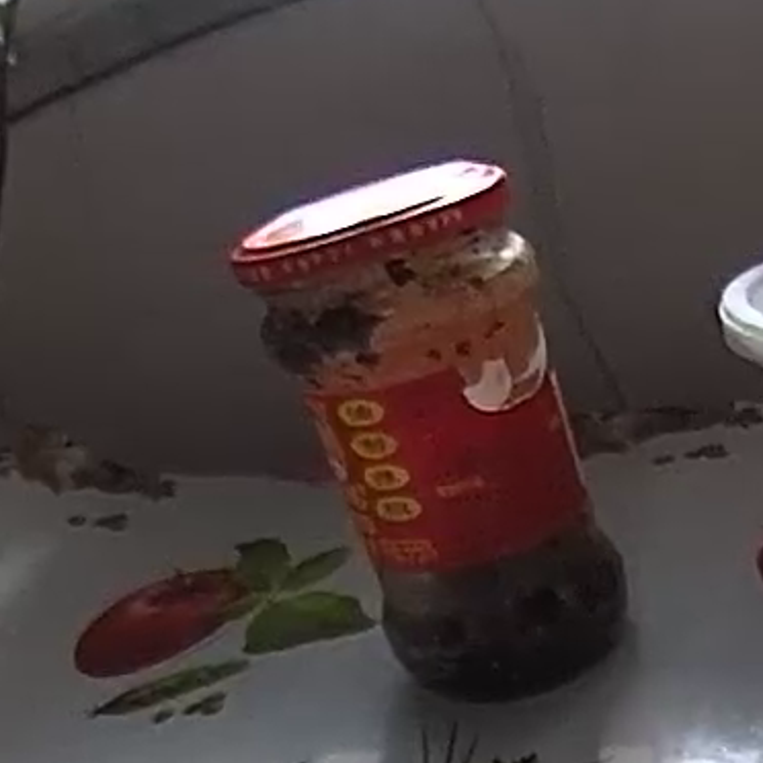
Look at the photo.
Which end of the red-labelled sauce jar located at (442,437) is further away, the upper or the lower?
Lower.
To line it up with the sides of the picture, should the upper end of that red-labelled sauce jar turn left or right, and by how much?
Turn it right by 19°.
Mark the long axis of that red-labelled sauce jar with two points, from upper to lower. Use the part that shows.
(355,188) and (525,693)
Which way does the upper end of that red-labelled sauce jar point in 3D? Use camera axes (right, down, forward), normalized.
x=-0.31, y=-0.91, z=-0.27
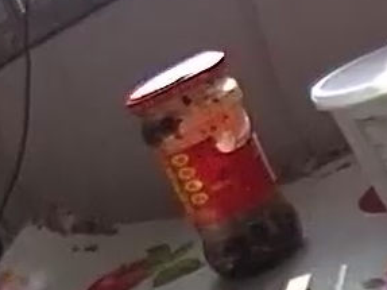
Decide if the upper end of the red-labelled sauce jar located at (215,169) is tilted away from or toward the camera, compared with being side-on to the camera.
Toward.
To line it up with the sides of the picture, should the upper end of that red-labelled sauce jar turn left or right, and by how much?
Turn it right by 25°.
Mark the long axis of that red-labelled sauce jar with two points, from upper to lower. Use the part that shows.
(169,67) and (264,270)
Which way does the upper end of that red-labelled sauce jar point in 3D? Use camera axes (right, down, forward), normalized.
x=-0.43, y=-0.88, z=-0.19
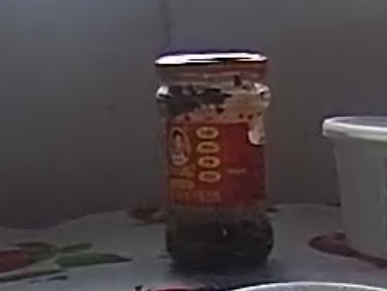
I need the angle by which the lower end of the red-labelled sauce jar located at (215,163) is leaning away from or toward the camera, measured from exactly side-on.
Away by 9°.
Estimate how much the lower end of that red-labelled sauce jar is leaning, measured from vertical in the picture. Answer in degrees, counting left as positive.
-1
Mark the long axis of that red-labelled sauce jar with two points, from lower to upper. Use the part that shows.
(216,277) and (212,50)
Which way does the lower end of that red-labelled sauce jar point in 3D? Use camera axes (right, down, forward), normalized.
x=0.02, y=0.99, z=0.13
